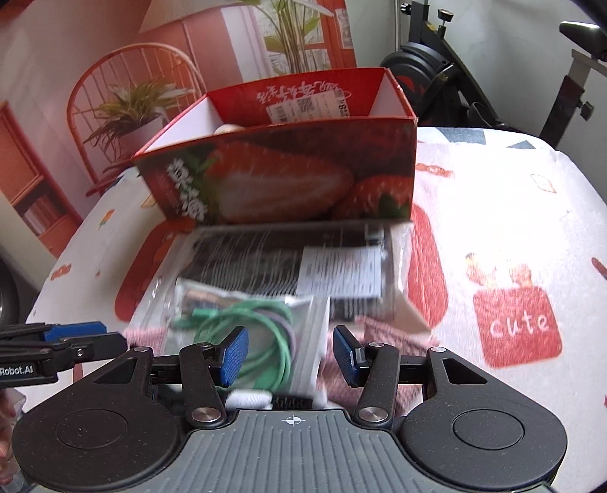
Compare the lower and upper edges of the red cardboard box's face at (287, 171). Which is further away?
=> the lower edge
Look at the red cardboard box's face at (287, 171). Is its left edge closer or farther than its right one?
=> farther
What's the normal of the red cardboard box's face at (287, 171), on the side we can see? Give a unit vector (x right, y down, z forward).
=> x=-0.17, y=0.73, z=-0.66
